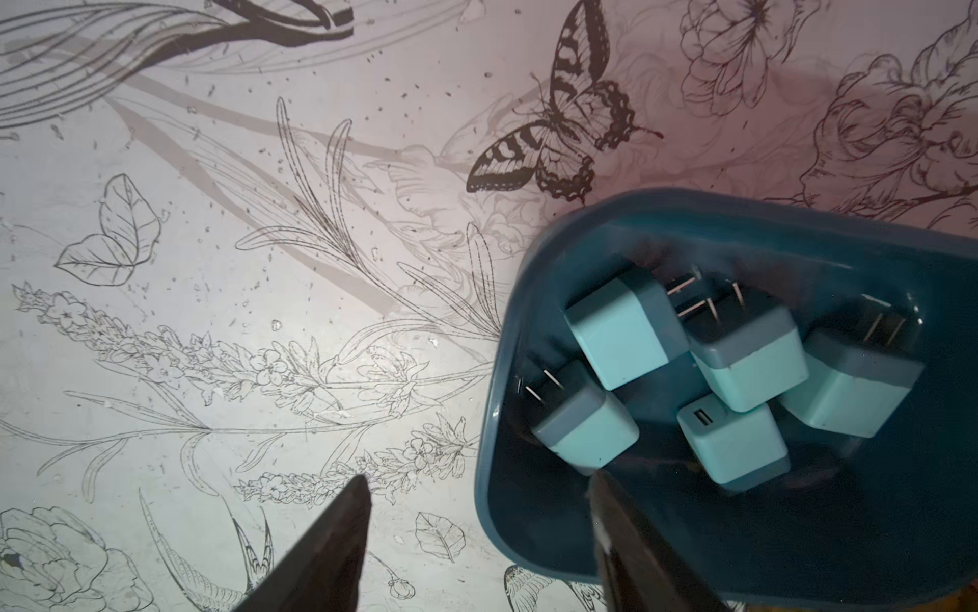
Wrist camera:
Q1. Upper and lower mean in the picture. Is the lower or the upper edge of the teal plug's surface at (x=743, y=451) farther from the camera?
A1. Lower

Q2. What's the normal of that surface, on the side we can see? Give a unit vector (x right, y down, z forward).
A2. (-0.01, 0.35, -0.94)

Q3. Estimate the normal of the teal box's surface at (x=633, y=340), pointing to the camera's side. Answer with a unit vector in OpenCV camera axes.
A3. (-0.01, 0.37, -0.93)

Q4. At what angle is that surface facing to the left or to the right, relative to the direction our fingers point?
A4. Left by 1 degree

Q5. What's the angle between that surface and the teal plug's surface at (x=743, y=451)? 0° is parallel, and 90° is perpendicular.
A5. 1 degree

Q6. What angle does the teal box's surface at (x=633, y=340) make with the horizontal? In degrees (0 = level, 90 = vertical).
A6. 2 degrees

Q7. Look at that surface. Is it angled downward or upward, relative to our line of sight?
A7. Down

